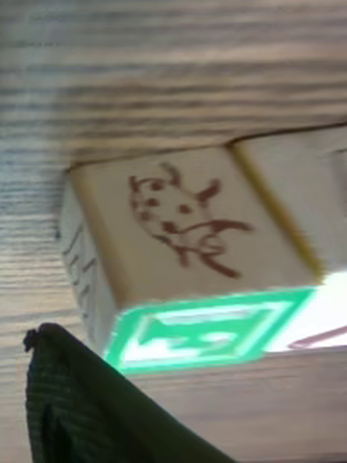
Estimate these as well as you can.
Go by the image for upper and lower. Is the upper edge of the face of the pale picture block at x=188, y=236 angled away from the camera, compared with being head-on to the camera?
yes
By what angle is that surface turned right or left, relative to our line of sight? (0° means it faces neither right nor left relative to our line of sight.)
17 degrees right
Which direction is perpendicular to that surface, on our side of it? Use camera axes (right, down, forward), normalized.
(0.23, -0.55, -0.80)
